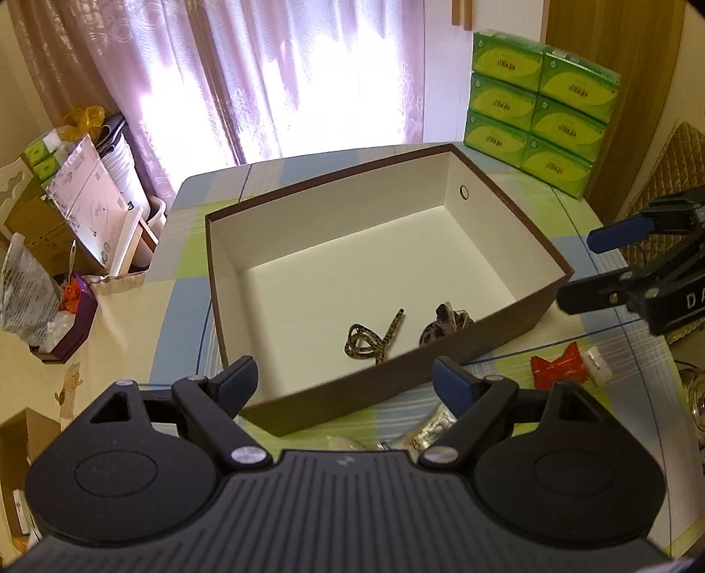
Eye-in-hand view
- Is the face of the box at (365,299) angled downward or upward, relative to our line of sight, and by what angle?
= upward by 32°
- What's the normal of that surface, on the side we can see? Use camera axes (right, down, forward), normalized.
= [-0.07, -0.57, -0.82]
